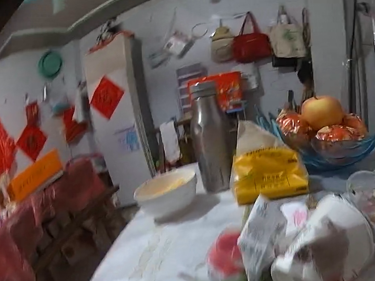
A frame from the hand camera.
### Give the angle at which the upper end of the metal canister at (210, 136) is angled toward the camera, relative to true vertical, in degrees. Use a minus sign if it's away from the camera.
-8

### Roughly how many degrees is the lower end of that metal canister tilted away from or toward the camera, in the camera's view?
0°.

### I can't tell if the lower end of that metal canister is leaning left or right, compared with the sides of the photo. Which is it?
Right.

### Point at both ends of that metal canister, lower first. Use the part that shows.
(220, 191) and (203, 81)

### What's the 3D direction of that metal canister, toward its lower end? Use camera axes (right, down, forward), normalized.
[0.21, 0.98, 0.00]

